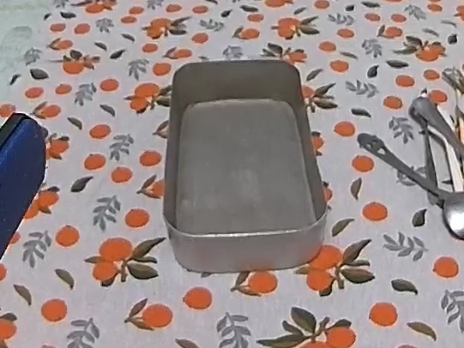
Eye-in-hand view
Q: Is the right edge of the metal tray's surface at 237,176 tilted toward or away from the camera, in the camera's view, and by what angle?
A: toward by 2°
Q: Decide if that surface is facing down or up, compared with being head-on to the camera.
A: up
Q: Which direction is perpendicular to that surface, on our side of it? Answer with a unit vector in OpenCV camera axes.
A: [-0.03, -0.65, -0.76]
